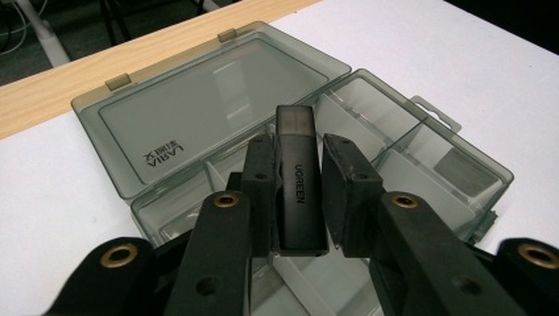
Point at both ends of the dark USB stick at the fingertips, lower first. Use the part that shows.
(x=302, y=256) and (x=296, y=105)
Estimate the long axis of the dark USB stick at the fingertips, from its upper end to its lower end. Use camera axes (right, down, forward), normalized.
(-0.01, 0.83, -0.55)
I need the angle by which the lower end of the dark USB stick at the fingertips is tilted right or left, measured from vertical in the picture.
right by 2°
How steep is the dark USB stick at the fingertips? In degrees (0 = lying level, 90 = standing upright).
1°
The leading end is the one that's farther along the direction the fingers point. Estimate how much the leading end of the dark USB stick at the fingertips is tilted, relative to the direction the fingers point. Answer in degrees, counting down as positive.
-39
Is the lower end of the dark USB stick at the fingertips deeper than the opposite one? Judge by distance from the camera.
no
